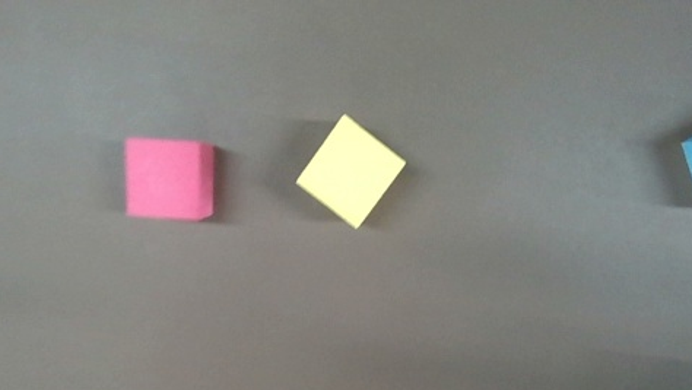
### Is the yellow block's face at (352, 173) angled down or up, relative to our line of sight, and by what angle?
1° down

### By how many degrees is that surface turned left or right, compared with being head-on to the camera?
4° right

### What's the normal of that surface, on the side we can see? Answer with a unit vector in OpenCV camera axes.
x=0.06, y=0.05, z=-1.00

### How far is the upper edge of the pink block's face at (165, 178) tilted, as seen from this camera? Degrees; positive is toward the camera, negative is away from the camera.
1

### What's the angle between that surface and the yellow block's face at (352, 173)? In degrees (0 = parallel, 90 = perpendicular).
1°

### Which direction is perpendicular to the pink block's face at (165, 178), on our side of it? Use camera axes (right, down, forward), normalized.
x=0.04, y=0.04, z=-1.00

